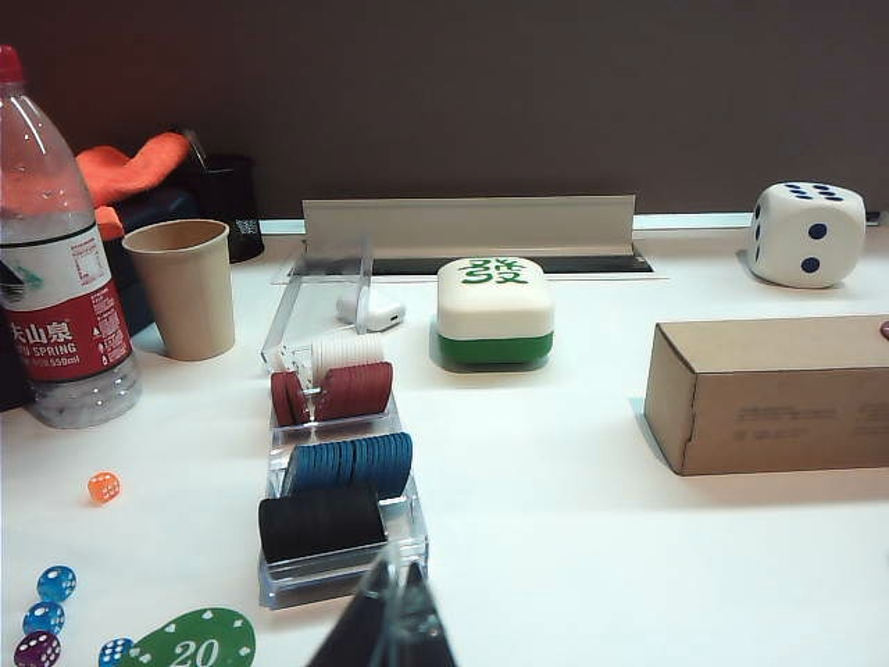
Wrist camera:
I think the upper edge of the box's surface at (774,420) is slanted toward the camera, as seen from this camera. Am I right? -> yes
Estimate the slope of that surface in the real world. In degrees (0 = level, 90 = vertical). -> 87 deg
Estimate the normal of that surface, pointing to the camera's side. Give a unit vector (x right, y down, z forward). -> x=0.02, y=0.42, z=-0.91
